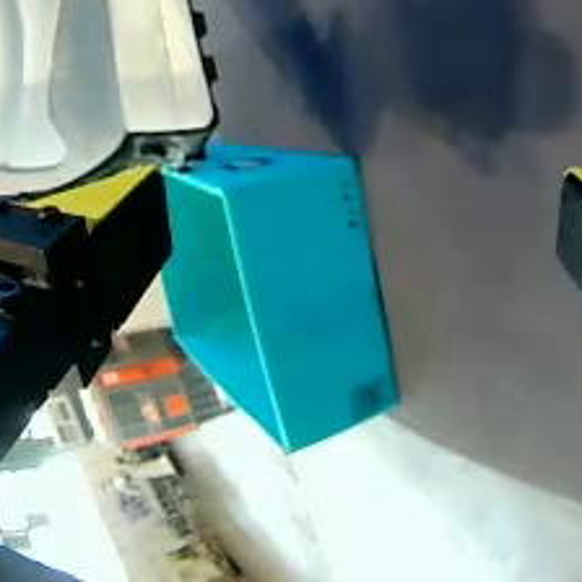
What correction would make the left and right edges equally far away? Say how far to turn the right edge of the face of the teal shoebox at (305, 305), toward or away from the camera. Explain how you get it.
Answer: Normal (right, down, forward): x=0.49, y=0.24, z=-0.84
Result: Turn it toward the camera by 32 degrees
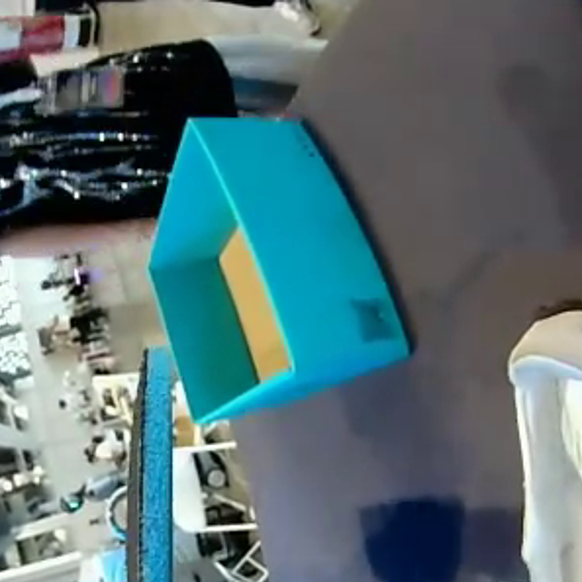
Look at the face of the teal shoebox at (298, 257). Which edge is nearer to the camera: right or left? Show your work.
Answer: Normal (right, down, forward): x=0.44, y=-0.42, z=-0.79
Result: Left
